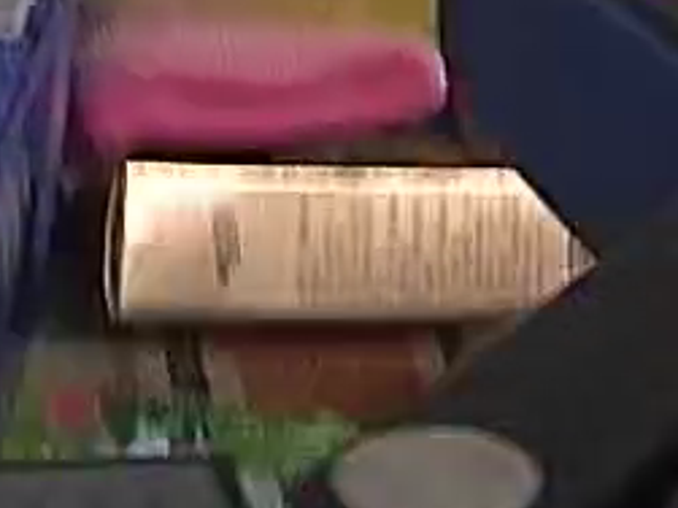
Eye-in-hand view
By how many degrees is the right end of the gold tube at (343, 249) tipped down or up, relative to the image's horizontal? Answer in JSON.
{"direction": "up", "degrees": 1}

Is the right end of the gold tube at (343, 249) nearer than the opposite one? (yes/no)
no

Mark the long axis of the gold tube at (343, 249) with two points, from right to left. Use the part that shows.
(585, 240) and (100, 249)

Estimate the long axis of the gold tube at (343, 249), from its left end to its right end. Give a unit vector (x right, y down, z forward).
(0.94, 0.00, 0.34)

